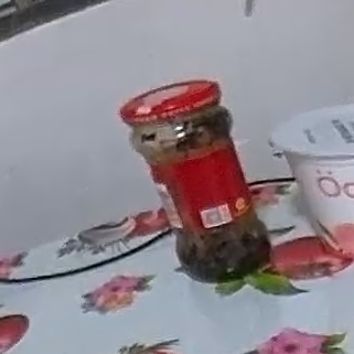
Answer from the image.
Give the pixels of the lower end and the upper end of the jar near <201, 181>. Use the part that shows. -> <232, 281> and <167, 84>
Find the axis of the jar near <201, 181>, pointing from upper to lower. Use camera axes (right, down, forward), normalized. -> [0.28, 0.90, 0.32]
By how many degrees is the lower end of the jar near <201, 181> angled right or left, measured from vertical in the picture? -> Right by 18°.
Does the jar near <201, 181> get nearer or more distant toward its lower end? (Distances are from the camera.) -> More distant.
